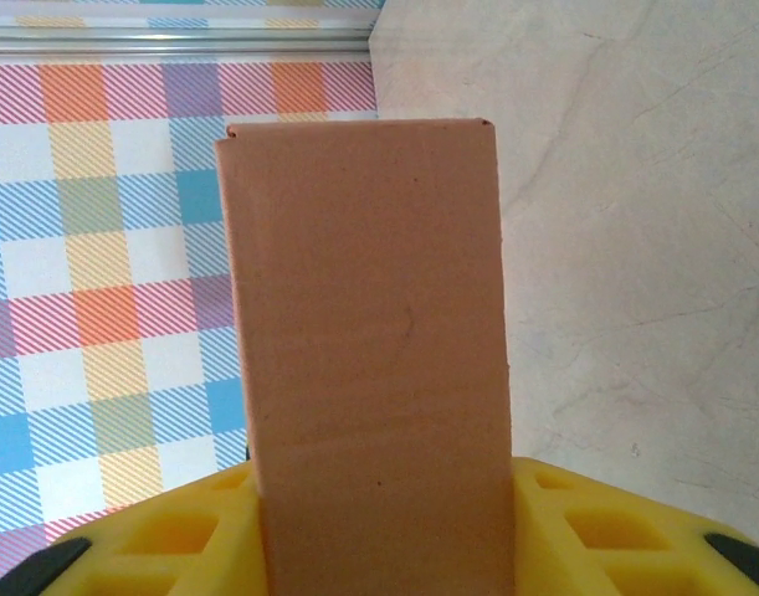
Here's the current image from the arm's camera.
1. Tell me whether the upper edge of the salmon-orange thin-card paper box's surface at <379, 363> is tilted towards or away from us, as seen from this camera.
towards
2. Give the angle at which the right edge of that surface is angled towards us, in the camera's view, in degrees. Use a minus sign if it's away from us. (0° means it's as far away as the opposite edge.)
-7
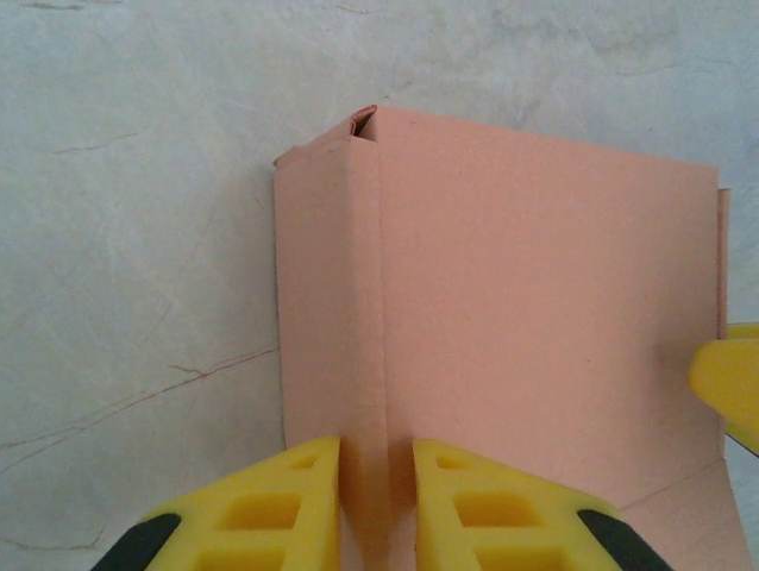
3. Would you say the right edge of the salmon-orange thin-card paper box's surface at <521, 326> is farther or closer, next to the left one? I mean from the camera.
farther
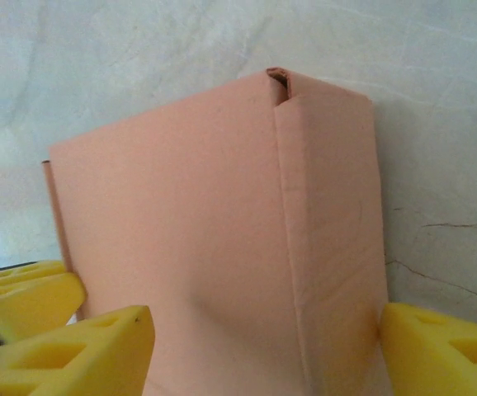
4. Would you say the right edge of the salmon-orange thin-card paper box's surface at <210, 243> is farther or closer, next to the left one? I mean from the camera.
closer
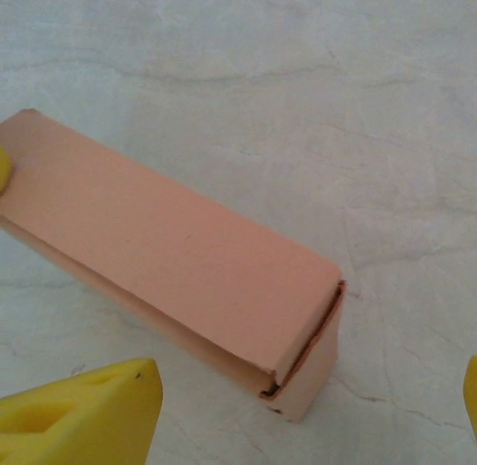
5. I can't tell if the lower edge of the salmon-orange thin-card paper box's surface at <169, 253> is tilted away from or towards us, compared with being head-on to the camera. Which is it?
towards
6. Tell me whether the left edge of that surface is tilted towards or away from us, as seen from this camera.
away
